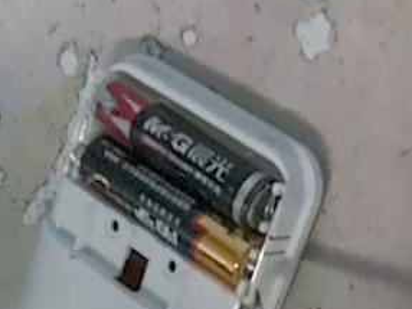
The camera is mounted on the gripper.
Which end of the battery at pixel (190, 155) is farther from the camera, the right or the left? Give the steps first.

Ends: left (102, 96); right (275, 213)
Axis, right to left (right, down, forward): (-0.73, -0.45, 0.51)
Result: Left

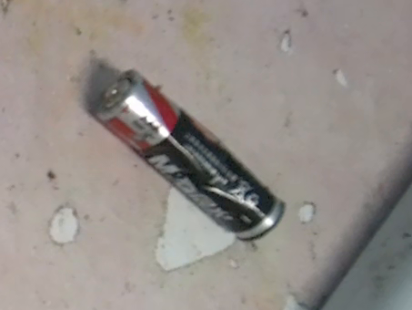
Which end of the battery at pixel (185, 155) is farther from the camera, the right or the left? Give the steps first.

Ends: left (109, 86); right (268, 231)
Axis, right to left (right, down, forward): (-0.60, -0.60, -0.53)
Result: Right

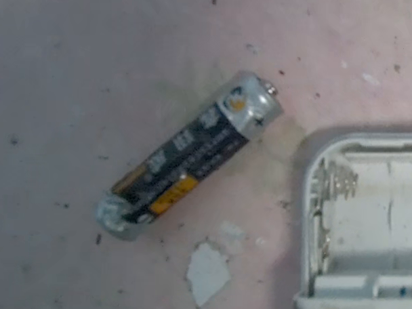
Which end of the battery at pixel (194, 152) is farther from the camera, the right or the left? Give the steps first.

Ends: left (106, 229); right (272, 84)
Axis, right to left (right, down, forward): (-0.73, 0.65, 0.22)
Result: Left

